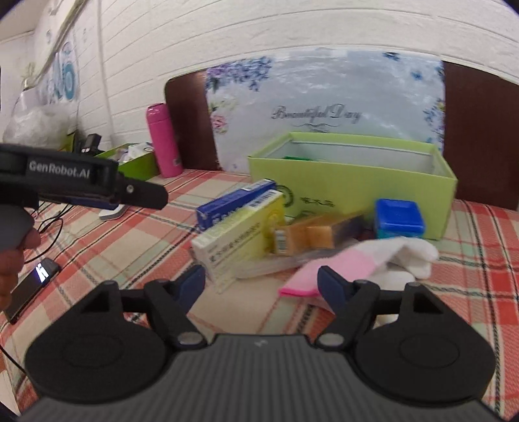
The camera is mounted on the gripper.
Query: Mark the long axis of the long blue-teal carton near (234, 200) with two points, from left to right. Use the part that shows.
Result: (196, 222) and (273, 179)
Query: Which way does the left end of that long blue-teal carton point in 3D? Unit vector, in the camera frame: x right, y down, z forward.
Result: (-0.63, 0.42, -0.65)
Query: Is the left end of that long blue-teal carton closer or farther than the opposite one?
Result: closer
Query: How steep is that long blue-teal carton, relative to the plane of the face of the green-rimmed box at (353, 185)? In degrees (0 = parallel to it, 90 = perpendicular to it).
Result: 78 degrees
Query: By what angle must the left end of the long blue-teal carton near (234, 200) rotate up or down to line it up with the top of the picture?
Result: turn it 30 degrees up
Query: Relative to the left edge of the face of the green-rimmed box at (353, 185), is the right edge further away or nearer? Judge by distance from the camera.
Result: nearer
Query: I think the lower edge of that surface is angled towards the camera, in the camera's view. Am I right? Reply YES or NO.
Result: NO
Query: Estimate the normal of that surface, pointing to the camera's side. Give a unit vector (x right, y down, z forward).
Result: (-0.47, 0.51, -0.72)
